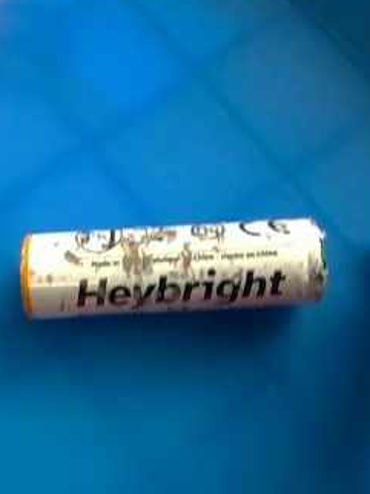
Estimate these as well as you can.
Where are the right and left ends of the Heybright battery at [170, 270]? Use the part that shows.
[327, 260] and [20, 279]
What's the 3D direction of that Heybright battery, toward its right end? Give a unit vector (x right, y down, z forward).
x=0.99, y=-0.07, z=0.08
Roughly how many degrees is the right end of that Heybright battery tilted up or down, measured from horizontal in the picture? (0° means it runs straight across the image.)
up by 3 degrees
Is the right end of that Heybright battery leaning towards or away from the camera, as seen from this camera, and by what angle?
away from the camera by 3 degrees
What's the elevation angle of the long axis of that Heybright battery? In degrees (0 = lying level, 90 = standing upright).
0 degrees
